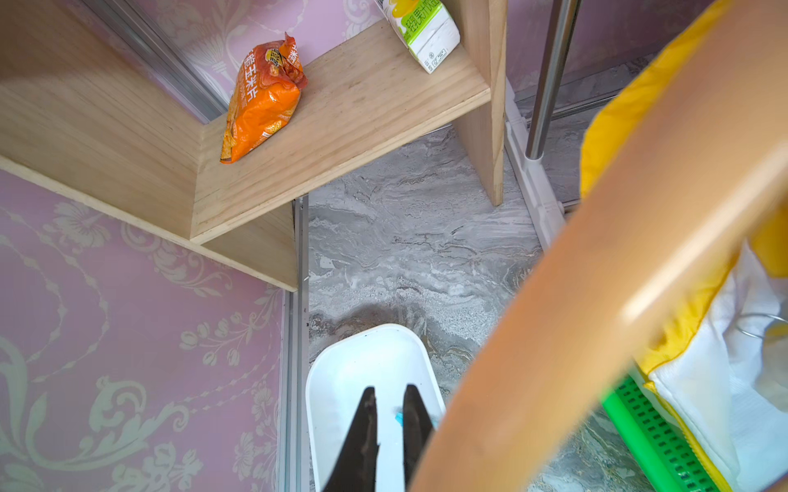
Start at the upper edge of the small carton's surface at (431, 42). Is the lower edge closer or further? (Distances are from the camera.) Further.
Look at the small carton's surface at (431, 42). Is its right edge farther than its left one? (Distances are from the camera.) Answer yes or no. Yes.
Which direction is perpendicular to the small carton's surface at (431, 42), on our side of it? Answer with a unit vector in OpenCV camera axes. x=0.30, y=0.82, z=-0.49
